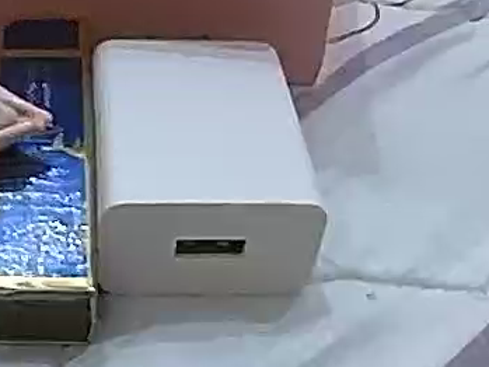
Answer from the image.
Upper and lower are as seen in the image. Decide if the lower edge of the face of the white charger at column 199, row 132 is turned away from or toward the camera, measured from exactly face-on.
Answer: toward the camera
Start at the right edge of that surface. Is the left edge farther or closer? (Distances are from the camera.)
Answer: closer
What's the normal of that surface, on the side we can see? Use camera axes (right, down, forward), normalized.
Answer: (0.14, -0.74, -0.66)
